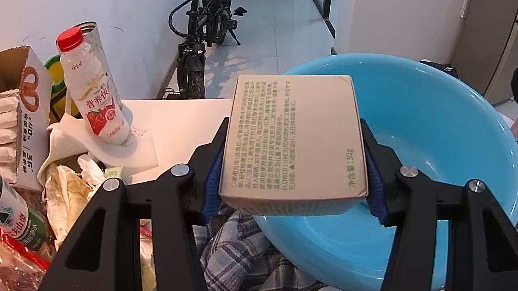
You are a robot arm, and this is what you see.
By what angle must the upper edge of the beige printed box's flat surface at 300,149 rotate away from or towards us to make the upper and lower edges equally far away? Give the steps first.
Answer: Normal (right, down, forward): [-0.13, -0.37, -0.92]
Result: turn it towards us by 20°
